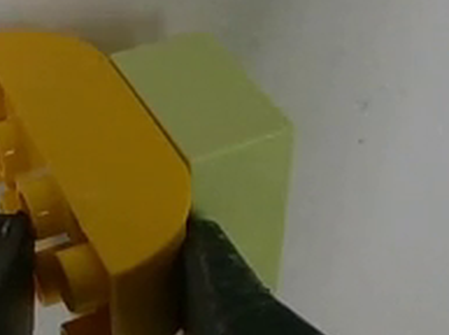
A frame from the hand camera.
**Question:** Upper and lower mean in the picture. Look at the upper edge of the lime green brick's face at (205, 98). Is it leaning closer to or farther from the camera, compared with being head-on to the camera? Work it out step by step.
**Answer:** Normal (right, down, forward): [0.05, -0.75, -0.65]
Result: Farther from the camera.

